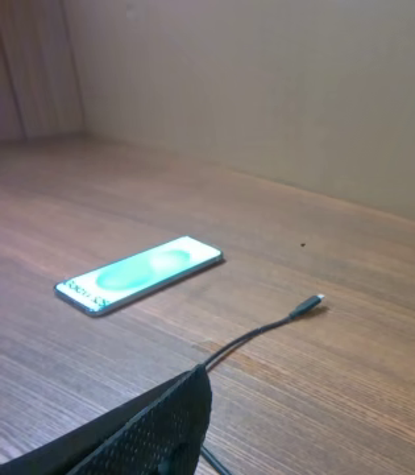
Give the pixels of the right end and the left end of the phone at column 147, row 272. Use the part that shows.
column 217, row 242 and column 63, row 308
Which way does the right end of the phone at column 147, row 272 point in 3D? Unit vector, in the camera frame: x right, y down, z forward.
x=0.76, y=-0.34, z=0.55
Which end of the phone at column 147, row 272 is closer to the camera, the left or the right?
The left end
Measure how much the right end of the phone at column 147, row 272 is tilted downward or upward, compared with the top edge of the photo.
23 deg upward
